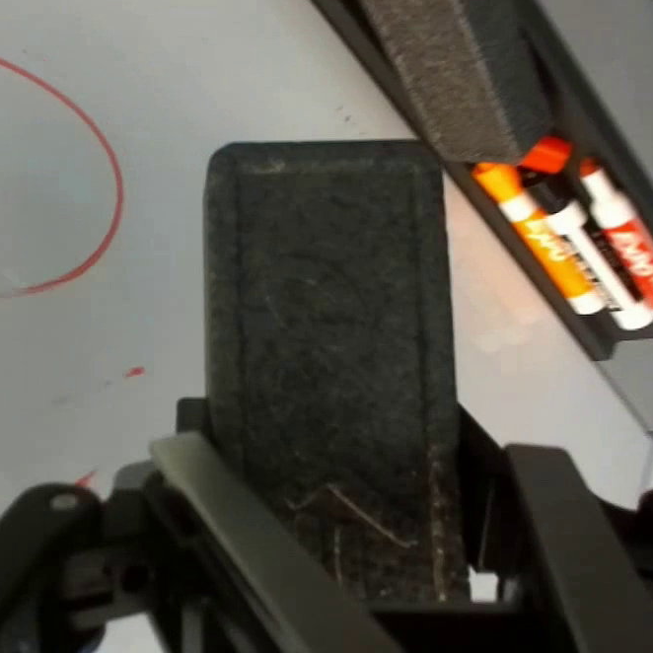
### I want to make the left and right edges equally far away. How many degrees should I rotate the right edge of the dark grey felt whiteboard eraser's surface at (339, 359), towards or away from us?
turn it towards us by 13 deg

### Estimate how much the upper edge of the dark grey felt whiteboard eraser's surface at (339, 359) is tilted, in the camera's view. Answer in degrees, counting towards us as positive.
-3

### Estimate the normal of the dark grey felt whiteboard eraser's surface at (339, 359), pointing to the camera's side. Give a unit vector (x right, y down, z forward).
[0.21, -0.10, -0.97]

